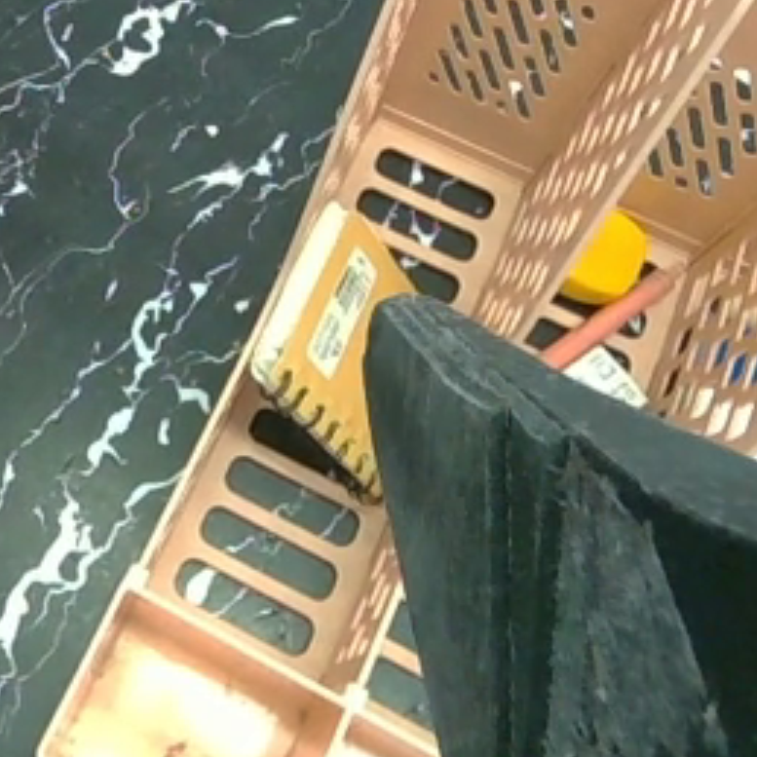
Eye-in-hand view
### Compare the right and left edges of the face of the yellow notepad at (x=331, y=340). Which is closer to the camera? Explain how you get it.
Normal (right, down, forward): x=0.82, y=0.12, z=-0.56
Result: the left edge

